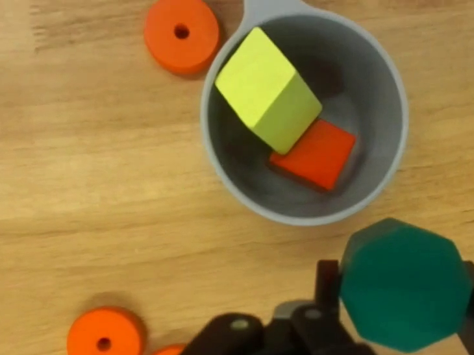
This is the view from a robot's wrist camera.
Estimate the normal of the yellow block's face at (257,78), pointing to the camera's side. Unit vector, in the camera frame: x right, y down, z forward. x=-0.35, y=-0.11, z=-0.93
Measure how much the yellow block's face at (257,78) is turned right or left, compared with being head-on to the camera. 19 degrees left
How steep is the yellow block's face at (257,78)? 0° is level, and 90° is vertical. 20 degrees
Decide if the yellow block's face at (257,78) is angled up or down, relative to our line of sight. Up
